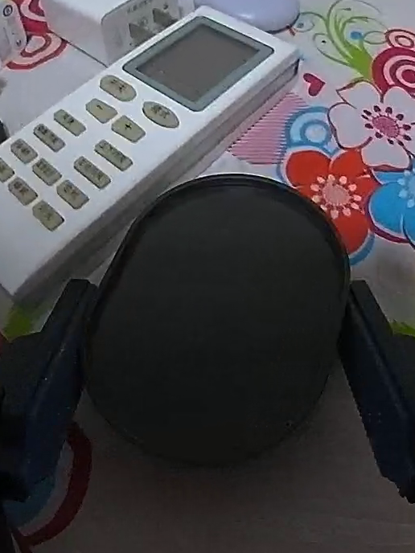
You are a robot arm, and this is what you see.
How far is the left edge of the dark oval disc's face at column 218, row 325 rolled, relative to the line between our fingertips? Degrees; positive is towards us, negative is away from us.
-4
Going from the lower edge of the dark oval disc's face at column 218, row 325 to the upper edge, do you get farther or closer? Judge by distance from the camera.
farther
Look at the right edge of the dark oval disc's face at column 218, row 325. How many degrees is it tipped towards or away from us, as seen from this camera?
4 degrees towards us
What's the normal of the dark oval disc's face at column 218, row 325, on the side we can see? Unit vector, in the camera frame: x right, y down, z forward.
[-0.08, -0.45, -0.89]
